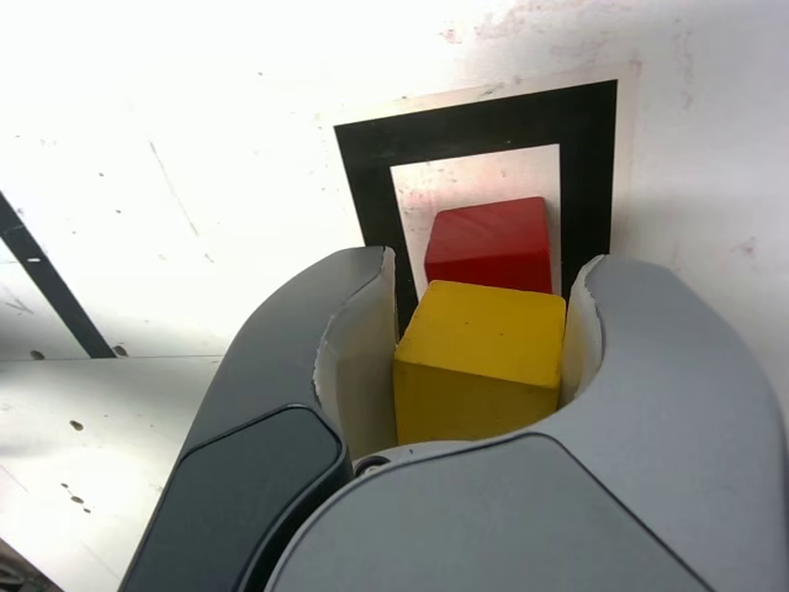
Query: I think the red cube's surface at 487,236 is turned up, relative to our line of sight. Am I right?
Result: yes
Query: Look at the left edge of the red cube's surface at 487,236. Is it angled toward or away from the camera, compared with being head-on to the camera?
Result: away
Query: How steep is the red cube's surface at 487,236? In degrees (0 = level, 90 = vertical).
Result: 89 degrees
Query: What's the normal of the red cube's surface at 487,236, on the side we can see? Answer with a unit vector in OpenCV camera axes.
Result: (-0.23, -0.80, -0.56)
